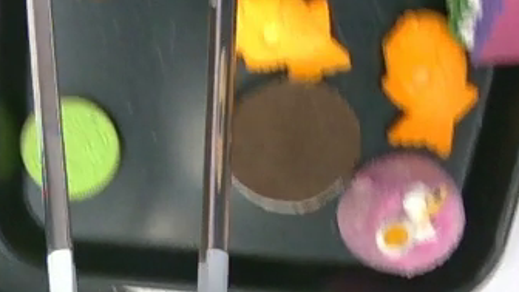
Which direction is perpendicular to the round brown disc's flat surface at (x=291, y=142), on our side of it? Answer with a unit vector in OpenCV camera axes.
[0.04, -0.35, -0.94]
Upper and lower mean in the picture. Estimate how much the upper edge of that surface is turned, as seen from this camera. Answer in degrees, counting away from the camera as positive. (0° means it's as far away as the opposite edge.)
21
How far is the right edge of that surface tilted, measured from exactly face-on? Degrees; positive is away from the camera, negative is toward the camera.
5
